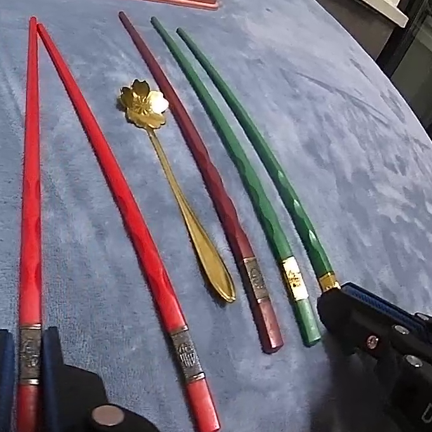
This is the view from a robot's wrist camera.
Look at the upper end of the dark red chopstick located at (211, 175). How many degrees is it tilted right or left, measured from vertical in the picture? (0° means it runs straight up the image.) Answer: 25 degrees left
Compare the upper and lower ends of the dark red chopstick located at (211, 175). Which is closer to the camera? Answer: lower
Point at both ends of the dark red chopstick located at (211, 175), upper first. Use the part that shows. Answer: (119, 12) and (275, 351)
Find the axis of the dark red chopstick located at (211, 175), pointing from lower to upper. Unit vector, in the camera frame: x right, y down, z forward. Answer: [-0.35, -0.83, 0.44]
